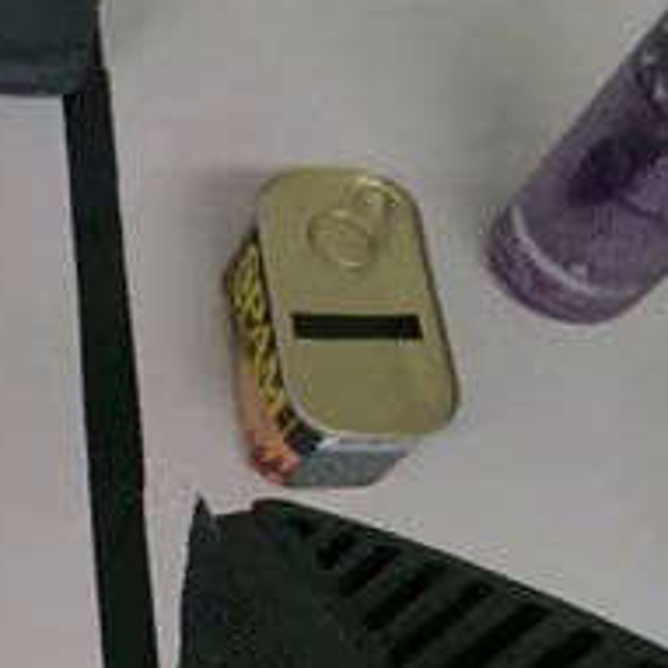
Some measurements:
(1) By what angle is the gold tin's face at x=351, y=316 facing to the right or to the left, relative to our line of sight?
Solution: Right by 20°.
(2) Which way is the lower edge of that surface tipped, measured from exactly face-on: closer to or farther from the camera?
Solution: Closer.
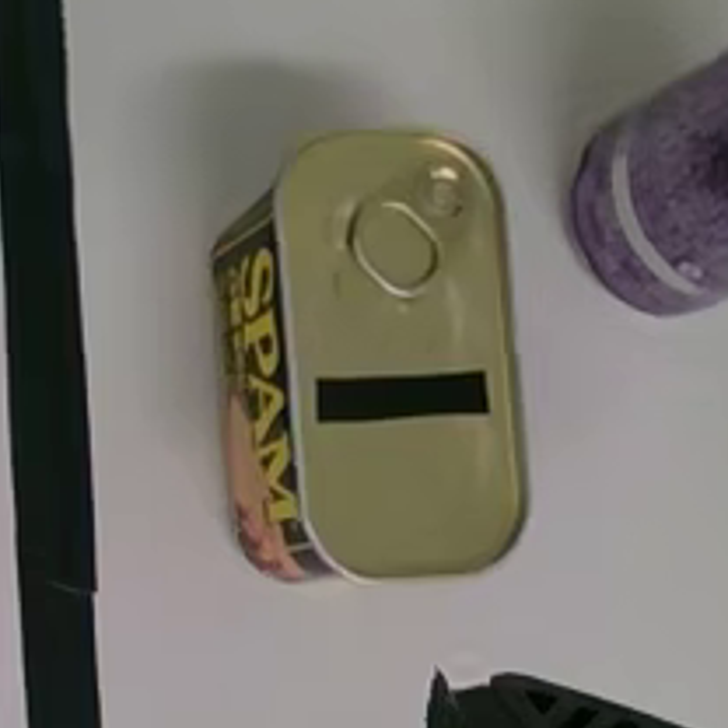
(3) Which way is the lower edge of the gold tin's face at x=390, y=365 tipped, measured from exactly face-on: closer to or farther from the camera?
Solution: Closer.
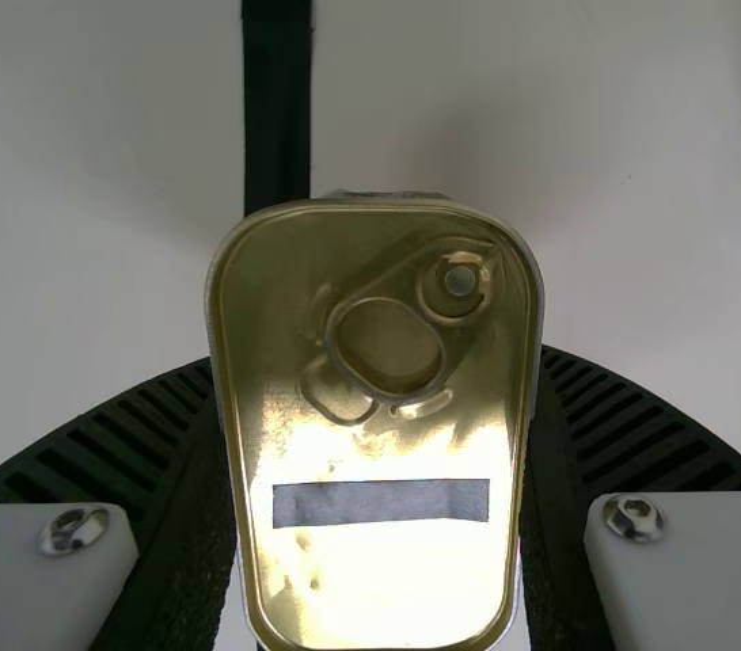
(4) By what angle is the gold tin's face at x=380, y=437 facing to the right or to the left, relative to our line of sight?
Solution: 0°.
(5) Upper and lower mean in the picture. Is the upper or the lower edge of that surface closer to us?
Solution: Upper.
